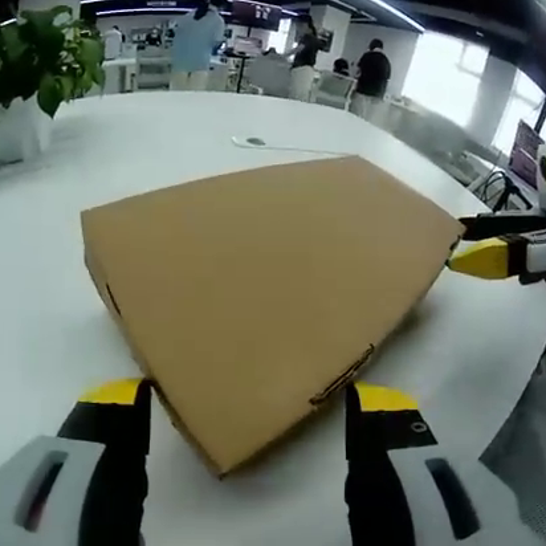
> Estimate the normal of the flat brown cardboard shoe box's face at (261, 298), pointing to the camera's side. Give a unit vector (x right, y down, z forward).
[0.24, -0.67, -0.71]
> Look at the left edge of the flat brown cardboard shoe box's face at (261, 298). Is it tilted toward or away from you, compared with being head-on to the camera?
toward me
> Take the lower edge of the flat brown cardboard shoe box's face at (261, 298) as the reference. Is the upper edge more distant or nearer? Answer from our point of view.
more distant
